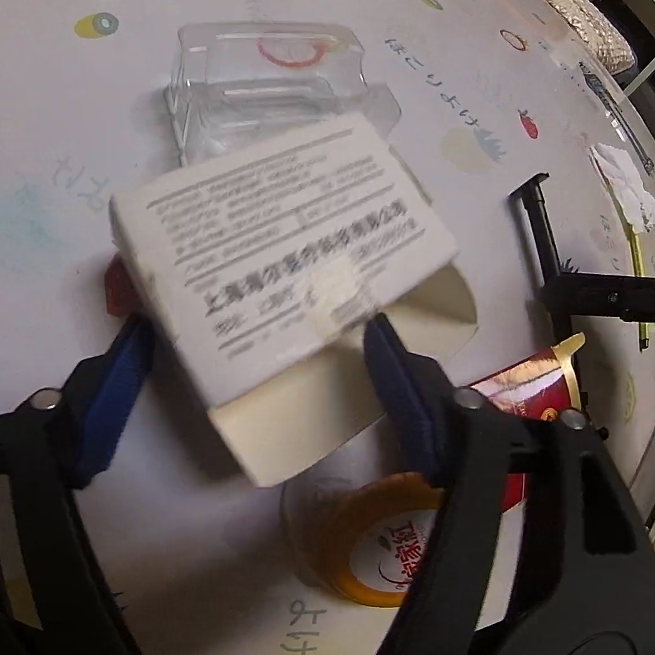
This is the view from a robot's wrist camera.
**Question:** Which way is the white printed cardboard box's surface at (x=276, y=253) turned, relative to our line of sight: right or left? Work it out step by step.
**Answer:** Normal (right, down, forward): x=0.35, y=-0.17, z=-0.92
Result: Right.

